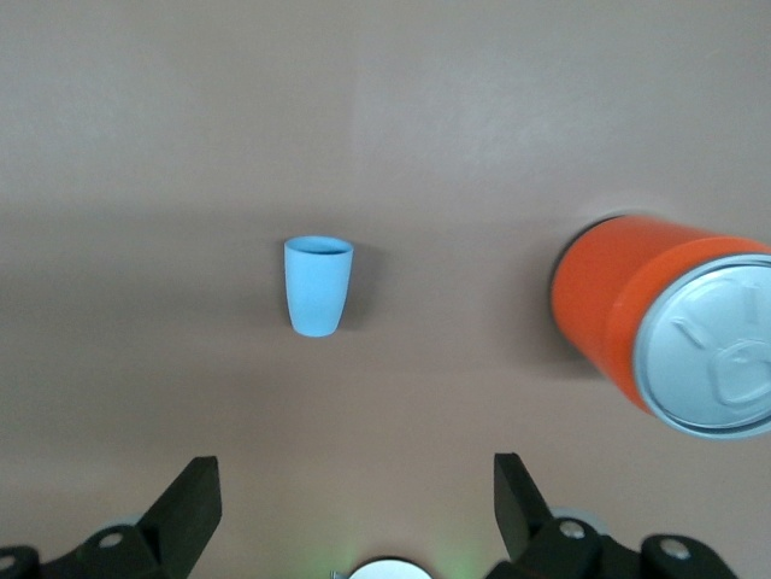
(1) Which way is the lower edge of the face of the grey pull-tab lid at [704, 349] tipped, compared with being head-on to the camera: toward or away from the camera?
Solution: Away from the camera
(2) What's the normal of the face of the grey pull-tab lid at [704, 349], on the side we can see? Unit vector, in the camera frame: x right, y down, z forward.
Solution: x=-0.04, y=0.28, z=-0.96
